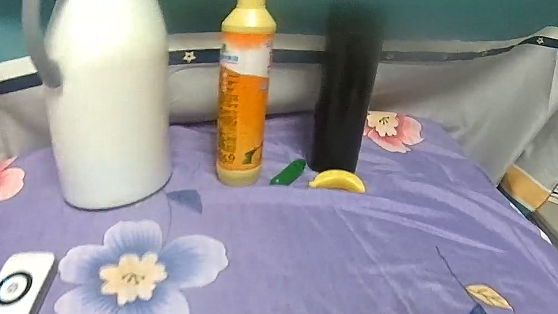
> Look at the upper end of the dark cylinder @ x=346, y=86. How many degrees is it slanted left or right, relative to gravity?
left by 2°
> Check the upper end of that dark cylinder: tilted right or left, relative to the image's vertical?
right
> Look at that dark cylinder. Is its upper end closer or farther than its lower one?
closer
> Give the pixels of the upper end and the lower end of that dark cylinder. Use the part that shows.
x=359, y=1 and x=333, y=174
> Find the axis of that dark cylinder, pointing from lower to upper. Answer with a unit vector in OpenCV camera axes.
(0.06, -0.91, -0.41)
